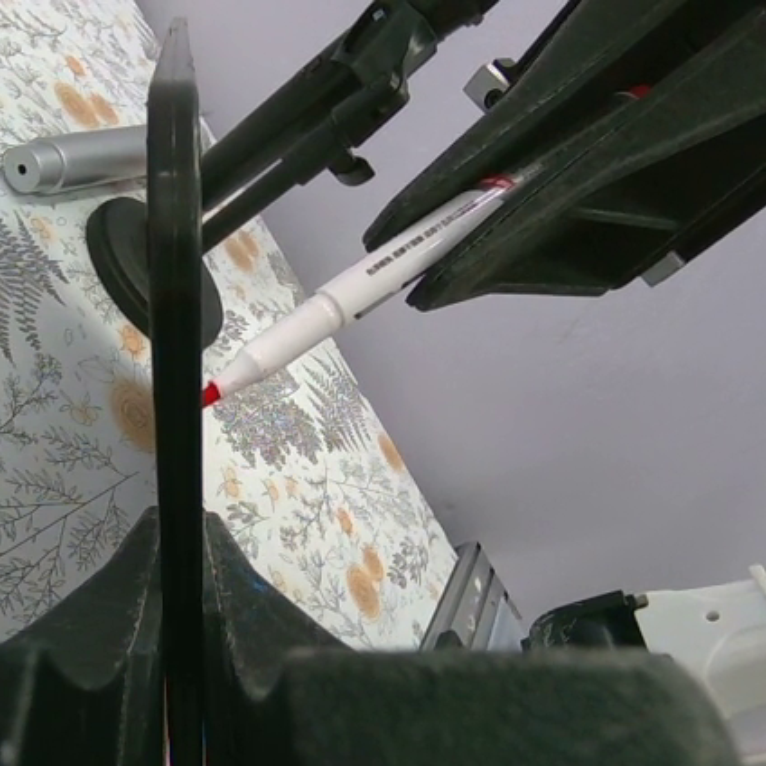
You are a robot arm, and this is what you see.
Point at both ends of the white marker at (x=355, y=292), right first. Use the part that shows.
(x=534, y=165) and (x=201, y=402)
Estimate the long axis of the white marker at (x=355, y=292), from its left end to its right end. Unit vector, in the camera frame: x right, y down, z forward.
x=0.72, y=-0.55, z=0.43
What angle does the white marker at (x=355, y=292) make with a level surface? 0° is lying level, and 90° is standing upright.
49 degrees
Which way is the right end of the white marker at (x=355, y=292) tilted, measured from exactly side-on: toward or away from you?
Away
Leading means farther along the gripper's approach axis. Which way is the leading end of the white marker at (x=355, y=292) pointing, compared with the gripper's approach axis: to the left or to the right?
Right
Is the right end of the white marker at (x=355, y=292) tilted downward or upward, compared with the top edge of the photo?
Up
